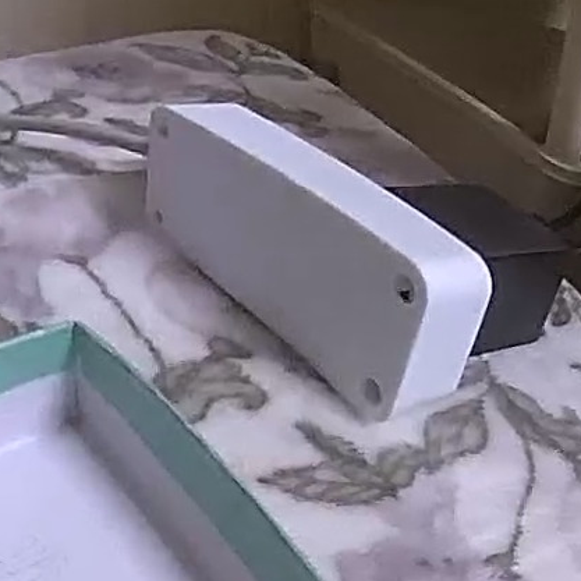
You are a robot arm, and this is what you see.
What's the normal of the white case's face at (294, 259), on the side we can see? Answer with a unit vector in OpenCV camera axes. x=-0.73, y=0.16, z=-0.67
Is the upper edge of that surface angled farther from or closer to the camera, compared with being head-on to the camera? Closer to the camera.
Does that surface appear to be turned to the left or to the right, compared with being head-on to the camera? To the left.
